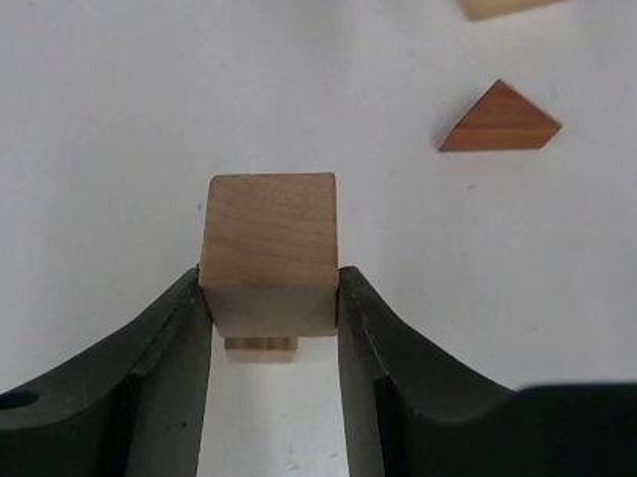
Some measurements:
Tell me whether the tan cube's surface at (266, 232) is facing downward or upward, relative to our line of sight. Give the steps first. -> Normal (right, down, forward): (-0.02, -0.47, -0.88)
Result: upward
